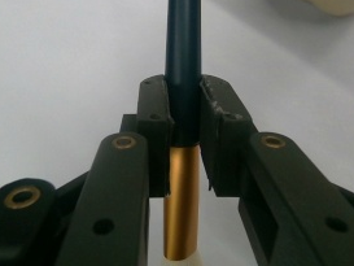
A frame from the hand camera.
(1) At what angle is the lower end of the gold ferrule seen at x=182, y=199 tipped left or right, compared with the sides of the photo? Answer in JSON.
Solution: {"direction": "left", "degrees": 3}
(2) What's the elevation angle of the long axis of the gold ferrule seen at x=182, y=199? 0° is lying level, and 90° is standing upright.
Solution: 17 degrees
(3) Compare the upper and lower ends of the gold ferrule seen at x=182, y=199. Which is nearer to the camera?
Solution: upper
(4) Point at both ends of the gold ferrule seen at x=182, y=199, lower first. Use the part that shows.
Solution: x=179, y=260 and x=185, y=145
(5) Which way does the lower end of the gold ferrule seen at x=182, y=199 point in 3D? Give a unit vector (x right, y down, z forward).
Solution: (-0.05, 0.98, 0.20)
